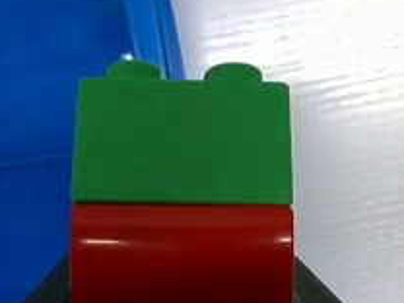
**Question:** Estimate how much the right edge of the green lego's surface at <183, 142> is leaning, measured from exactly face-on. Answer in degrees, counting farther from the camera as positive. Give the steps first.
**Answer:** Normal (right, down, forward): x=0.06, y=-0.29, z=-0.96
Result: 2

